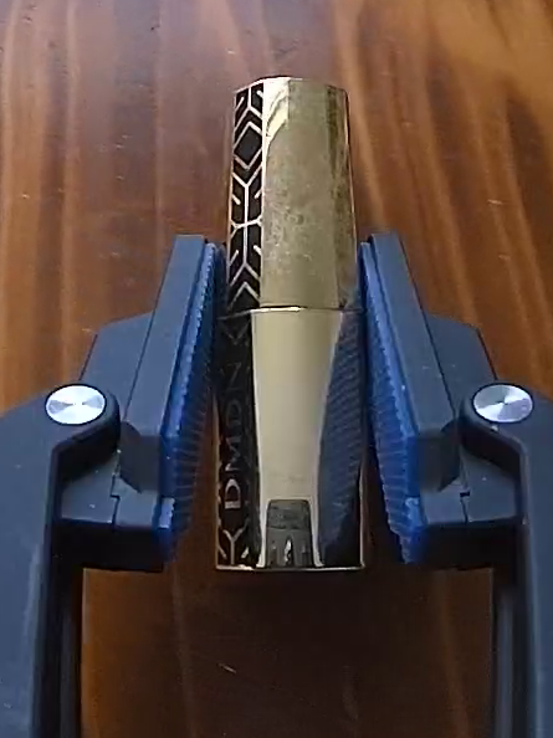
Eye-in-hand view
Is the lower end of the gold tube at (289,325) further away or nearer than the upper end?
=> nearer
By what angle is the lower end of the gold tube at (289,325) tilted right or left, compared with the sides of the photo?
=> left by 1°
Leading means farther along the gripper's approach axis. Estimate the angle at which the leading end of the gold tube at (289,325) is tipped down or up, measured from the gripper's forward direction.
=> up by 38°
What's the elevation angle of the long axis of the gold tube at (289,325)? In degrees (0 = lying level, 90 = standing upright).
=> 2°
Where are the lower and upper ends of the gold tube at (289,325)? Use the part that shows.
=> (285,570) and (291,77)
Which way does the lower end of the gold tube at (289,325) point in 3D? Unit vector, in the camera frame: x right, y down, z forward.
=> [-0.02, 0.97, -0.24]
